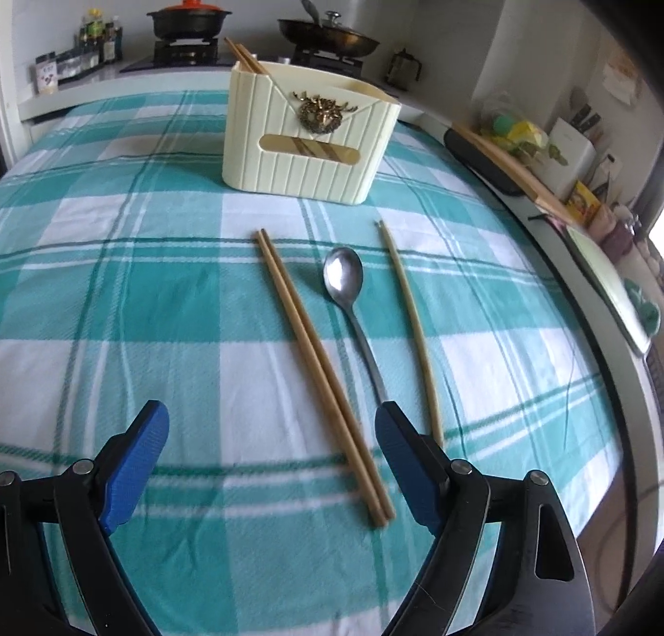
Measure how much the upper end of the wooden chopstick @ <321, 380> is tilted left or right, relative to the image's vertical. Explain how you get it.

Ends: upper <256, 233>; lower <380, 527>
Result: 23° left

